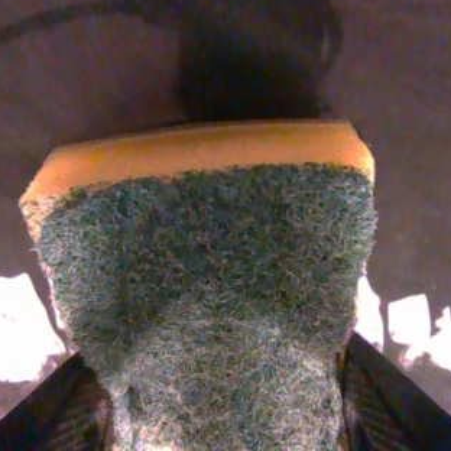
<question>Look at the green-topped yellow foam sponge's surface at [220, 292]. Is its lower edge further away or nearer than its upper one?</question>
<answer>Further away</answer>
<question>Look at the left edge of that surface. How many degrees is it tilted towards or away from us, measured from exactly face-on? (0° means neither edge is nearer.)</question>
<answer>Away from us by 1°</answer>
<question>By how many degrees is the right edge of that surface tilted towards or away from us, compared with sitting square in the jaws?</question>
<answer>0°</answer>
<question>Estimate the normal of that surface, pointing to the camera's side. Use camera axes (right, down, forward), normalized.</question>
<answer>[-0.01, 0.40, -0.92]</answer>
